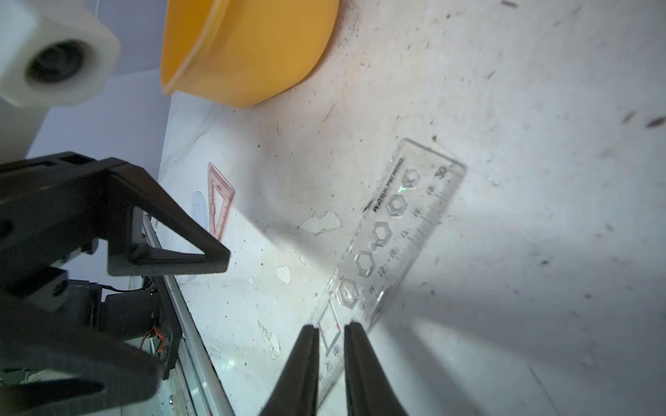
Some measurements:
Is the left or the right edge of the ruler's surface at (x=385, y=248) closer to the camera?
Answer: The right edge.
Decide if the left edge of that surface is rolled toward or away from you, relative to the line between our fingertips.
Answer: Away from me.
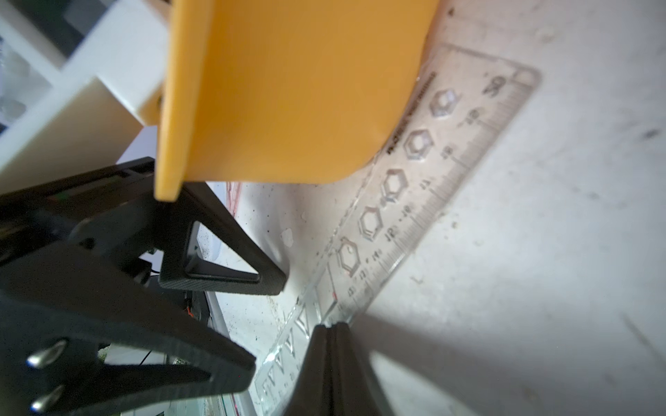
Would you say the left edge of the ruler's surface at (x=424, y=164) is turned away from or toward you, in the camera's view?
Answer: Away from me.
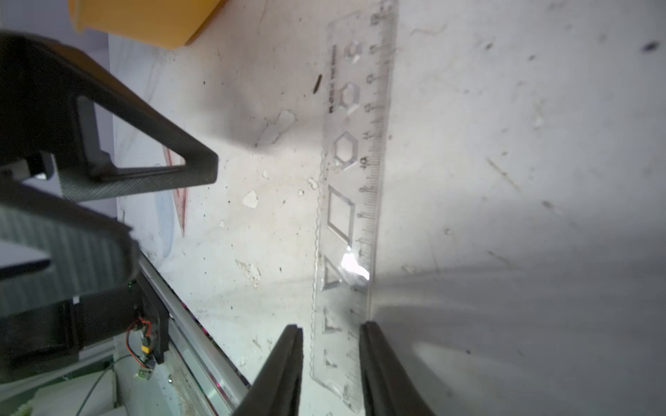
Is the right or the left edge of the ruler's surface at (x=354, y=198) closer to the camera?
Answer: The right edge.
